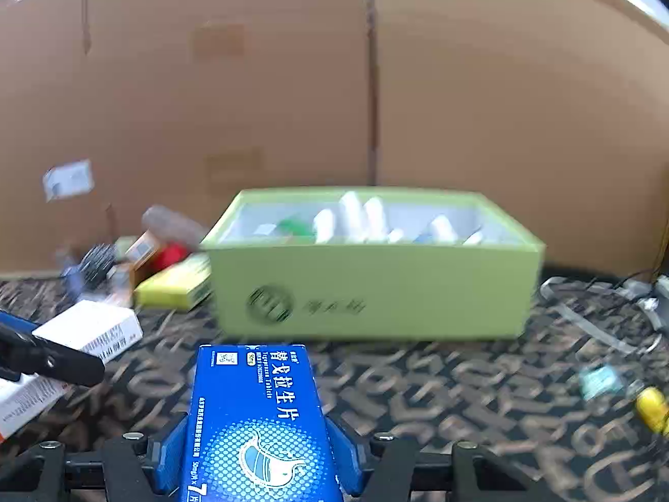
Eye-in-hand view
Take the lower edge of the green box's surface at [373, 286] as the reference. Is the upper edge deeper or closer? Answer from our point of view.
closer
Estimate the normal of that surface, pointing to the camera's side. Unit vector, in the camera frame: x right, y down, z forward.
(0.05, 0.40, -0.92)
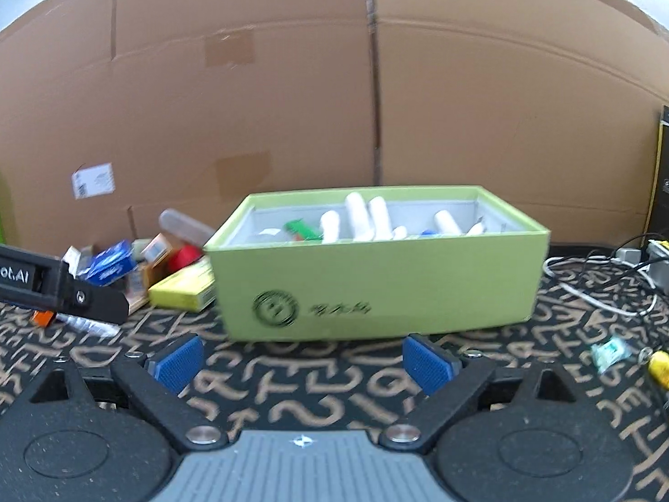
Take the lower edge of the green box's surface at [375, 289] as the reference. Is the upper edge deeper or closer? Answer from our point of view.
closer
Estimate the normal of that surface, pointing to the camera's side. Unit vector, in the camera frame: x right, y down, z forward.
(0.02, 0.41, -0.91)
